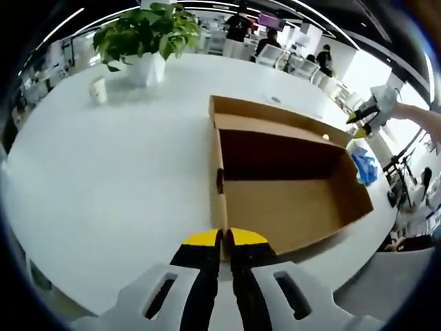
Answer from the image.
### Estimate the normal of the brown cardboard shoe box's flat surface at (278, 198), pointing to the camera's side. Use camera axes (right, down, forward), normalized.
[0.17, -0.54, -0.82]

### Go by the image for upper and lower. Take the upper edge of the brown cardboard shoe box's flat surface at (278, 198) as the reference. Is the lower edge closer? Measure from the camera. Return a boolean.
true

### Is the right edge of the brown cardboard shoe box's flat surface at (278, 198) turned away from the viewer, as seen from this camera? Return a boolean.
true

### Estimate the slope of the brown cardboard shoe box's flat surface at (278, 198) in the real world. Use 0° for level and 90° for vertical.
2 degrees

